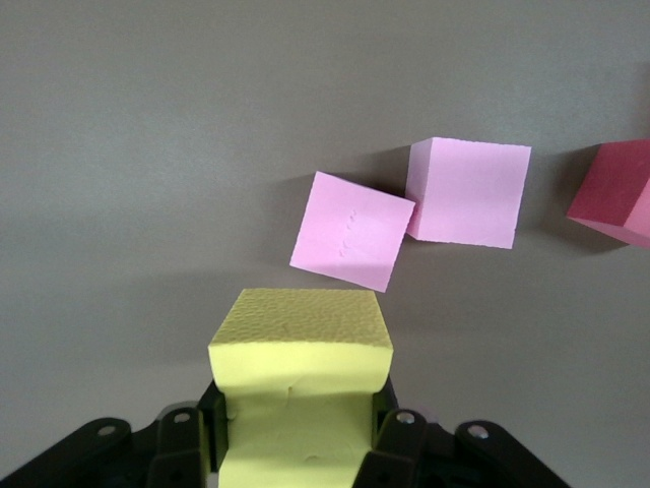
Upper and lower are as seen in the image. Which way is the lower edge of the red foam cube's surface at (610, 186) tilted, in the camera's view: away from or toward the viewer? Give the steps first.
Normal (right, down, forward): [-0.94, -0.34, -0.06]
Result: toward the viewer
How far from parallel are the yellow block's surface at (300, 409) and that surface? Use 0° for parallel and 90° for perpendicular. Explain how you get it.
Normal (right, down, forward): [0.00, 0.17, -0.98]
Other normal: [-0.94, -0.34, -0.06]
Result: 90°
